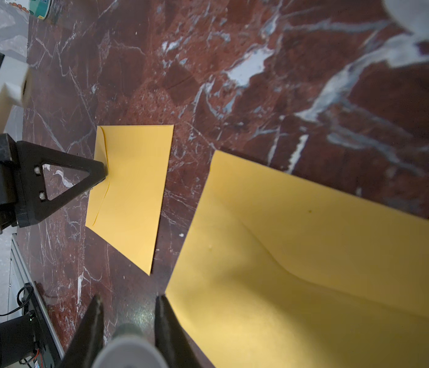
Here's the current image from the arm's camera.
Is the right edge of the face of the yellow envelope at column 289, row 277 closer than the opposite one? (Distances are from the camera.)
yes
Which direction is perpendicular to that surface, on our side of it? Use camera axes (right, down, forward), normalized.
[-0.48, -0.02, -0.88]
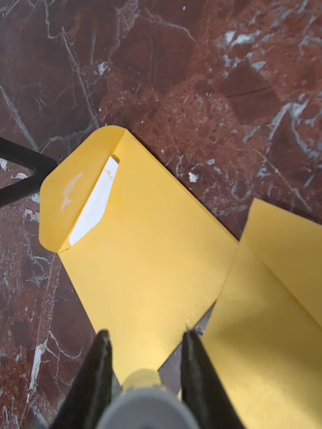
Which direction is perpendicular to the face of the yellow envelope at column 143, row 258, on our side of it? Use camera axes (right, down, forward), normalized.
[-0.61, -0.07, -0.79]
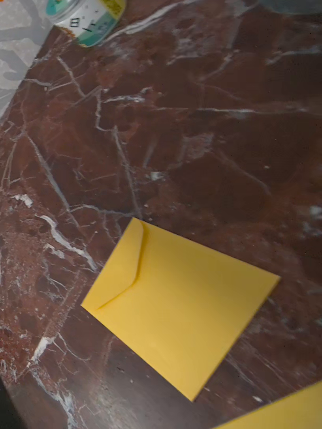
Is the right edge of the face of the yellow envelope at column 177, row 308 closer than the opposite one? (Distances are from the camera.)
yes
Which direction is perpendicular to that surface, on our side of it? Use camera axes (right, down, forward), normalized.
[-0.37, -0.33, -0.87]
